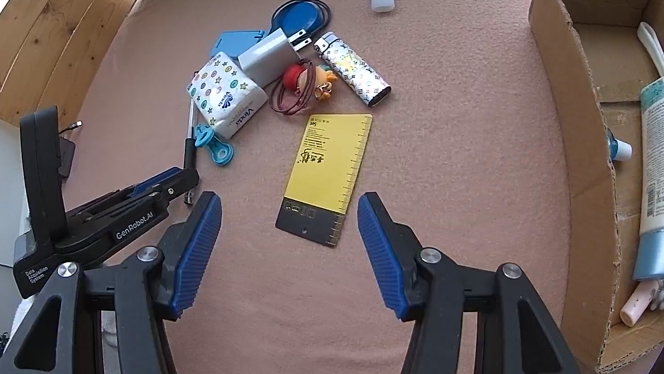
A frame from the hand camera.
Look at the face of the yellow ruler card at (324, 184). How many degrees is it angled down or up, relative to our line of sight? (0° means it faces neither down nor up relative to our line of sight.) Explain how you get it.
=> Normal (right, down, forward): x=-0.29, y=-0.20, z=-0.93
Result: up by 13 degrees
